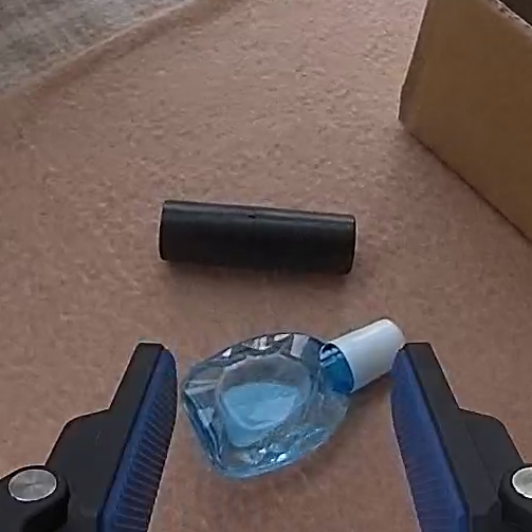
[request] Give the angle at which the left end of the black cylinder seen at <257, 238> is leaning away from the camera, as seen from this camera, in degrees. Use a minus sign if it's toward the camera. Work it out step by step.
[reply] Ends: left <159, 229>; right <354, 246>
Axis, right to left (right, down, forward): x=-1.00, y=-0.09, z=-0.03
Result: 0
